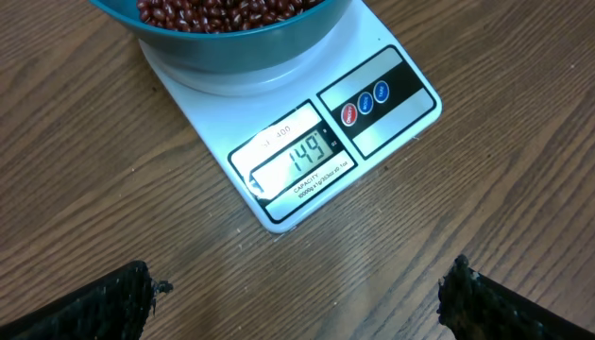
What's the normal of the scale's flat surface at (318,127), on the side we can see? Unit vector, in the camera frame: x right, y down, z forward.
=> (0.04, -0.13, -0.99)
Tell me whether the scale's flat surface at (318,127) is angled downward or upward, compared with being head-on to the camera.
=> upward
